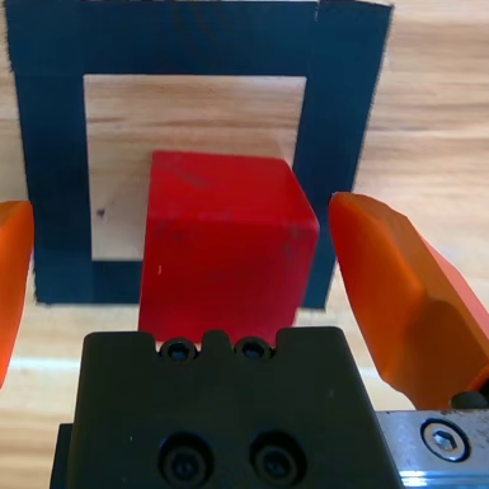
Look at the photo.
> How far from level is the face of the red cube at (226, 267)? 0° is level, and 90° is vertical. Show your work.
Normal (right, down, forward): x=0.17, y=0.45, z=-0.88
Up: x=0.13, y=0.54, z=-0.83
Result: 6 degrees
